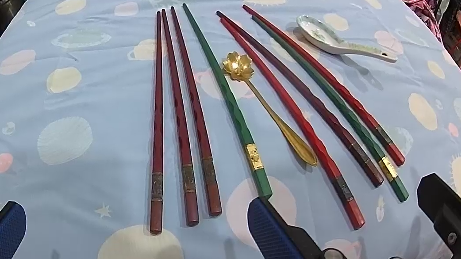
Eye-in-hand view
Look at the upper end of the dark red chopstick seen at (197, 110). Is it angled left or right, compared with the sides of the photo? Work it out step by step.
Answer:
Ends: upper (171, 6); lower (216, 215)
Result: Left.
